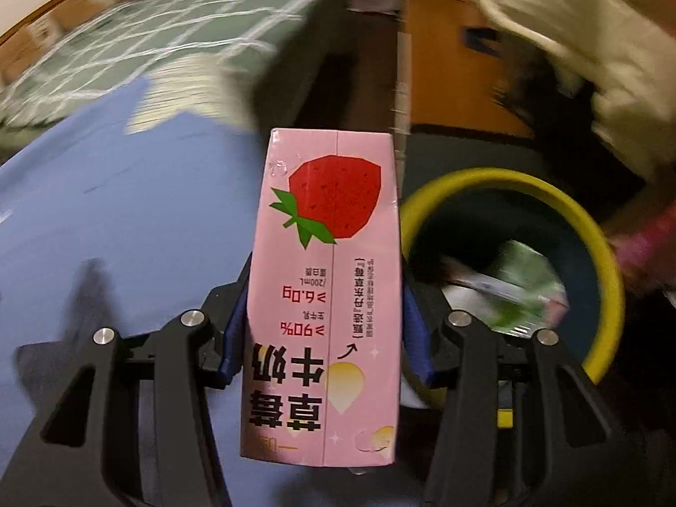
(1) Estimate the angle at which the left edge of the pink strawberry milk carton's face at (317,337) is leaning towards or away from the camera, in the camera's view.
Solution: Towards the camera by 1 degree
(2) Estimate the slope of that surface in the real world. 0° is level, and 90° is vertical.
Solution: 12 degrees
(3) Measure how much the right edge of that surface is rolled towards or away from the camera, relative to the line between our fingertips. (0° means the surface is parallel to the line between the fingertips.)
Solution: Away from the camera by 2 degrees
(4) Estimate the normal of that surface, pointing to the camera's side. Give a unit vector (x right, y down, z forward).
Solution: [0.08, -0.29, -0.95]
